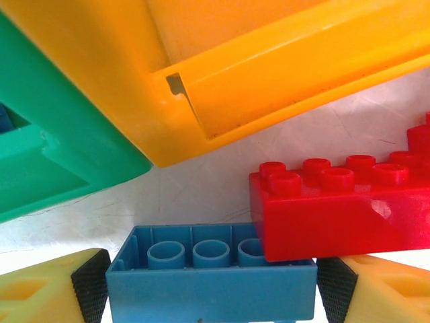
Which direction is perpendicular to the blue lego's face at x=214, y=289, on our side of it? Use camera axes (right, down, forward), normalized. x=0.02, y=0.18, z=-0.98
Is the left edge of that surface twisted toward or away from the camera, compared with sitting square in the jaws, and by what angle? 0°
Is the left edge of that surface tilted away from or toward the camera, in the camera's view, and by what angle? 1° toward the camera
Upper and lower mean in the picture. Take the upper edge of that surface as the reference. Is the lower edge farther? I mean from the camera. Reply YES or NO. YES
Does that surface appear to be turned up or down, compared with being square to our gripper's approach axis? up
